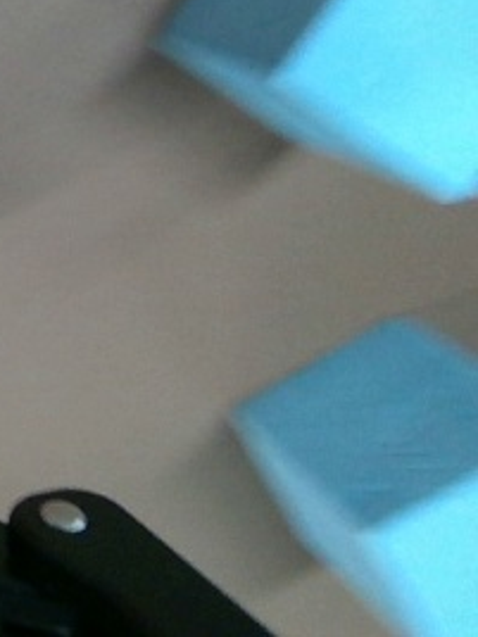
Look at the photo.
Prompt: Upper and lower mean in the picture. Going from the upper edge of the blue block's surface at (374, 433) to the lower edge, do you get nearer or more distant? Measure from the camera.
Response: Nearer

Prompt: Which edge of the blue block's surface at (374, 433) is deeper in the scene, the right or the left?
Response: The left edge

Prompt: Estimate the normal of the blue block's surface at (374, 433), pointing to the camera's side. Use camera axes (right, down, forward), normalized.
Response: x=-0.31, y=-0.73, z=-0.61

